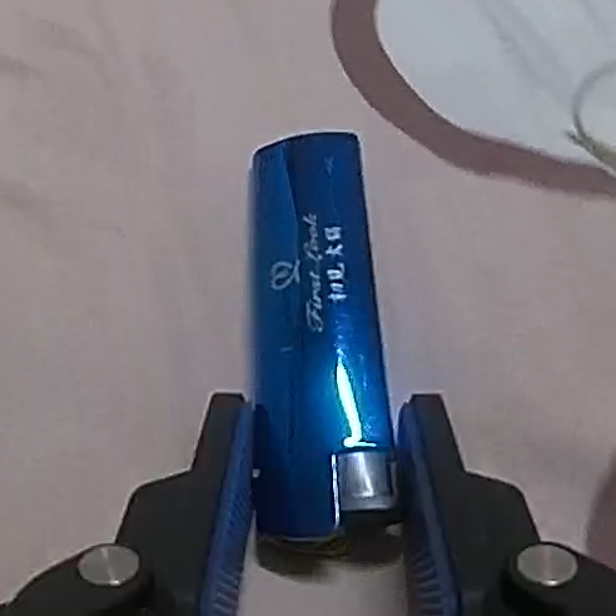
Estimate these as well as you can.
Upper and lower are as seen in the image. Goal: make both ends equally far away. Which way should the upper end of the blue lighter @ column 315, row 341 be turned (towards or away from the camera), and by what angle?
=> turn it 34° towards the camera
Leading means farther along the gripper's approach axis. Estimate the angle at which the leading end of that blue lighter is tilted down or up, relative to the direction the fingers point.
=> 35° up
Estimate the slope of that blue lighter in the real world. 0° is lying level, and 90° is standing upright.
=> 0°
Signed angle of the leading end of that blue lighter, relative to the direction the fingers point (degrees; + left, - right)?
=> 5
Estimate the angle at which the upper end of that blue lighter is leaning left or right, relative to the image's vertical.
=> 5° left
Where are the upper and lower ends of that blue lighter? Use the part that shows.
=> column 297, row 133 and column 334, row 548
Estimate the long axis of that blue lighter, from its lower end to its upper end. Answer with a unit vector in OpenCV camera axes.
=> x=-0.07, y=-0.83, z=0.55
